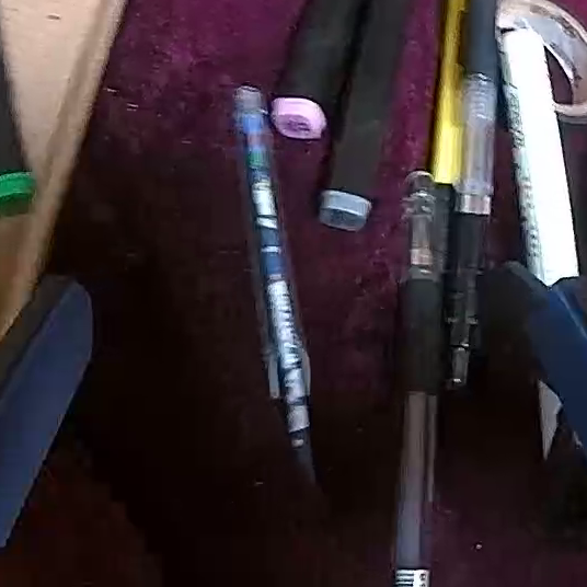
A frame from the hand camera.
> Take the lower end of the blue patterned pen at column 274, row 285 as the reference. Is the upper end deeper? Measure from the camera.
Yes
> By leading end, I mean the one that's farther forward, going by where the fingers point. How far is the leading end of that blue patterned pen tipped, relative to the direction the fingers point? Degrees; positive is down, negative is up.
-45
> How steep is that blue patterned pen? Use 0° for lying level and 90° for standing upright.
0°
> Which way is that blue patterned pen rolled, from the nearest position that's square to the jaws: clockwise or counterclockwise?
Counterclockwise
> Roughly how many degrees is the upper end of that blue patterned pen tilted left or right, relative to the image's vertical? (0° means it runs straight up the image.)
Left by 8°
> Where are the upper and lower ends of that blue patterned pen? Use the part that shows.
column 247, row 85 and column 306, row 482
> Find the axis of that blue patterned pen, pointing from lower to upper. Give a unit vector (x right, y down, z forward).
[-0.15, -0.96, 0.23]
